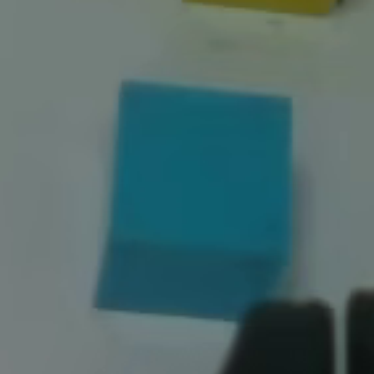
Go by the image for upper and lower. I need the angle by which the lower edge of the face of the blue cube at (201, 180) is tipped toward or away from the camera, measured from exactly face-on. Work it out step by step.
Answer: Normal (right, down, forward): (0.14, -0.43, -0.89)
Result: 26 deg toward.
